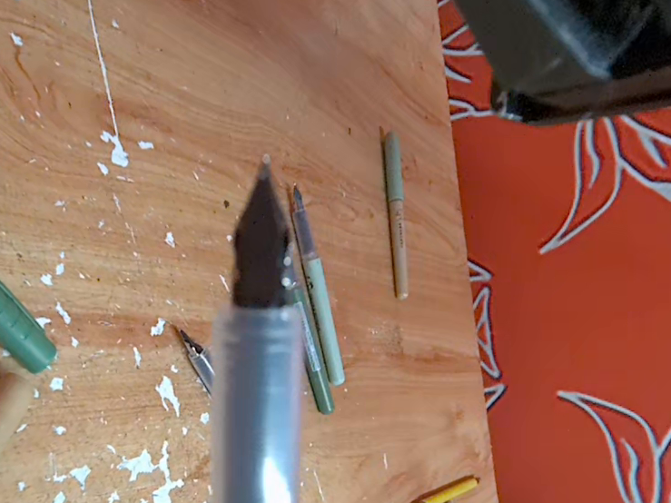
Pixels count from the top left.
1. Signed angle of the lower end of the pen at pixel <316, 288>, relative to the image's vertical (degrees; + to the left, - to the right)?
-13
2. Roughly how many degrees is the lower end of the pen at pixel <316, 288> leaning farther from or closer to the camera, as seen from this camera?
closer by 1°
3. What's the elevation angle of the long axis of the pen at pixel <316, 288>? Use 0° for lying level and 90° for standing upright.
2°
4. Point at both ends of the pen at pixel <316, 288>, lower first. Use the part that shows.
<339, 385> and <293, 186>
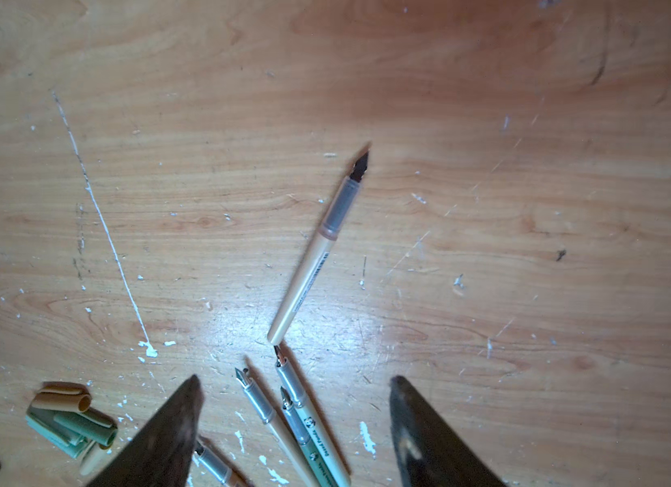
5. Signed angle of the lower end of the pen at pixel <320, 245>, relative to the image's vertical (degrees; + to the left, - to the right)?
27
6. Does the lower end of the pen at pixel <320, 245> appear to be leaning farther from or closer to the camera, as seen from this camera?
farther
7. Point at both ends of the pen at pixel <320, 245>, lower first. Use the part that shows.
<271, 343> and <369, 147>
